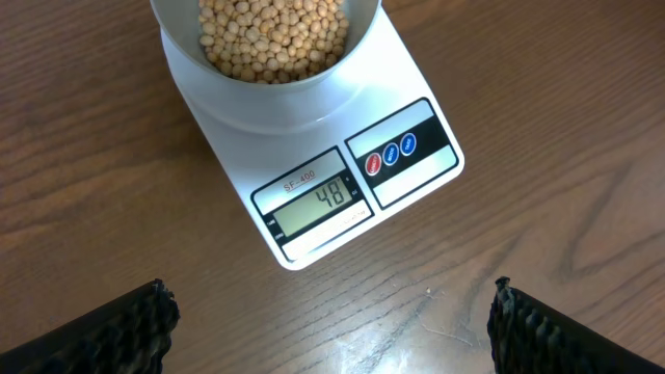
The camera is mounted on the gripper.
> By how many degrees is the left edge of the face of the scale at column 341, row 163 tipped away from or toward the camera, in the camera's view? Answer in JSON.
{"direction": "toward", "degrees": 9}
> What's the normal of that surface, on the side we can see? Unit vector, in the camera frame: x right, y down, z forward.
[0.14, 0.01, -0.99]
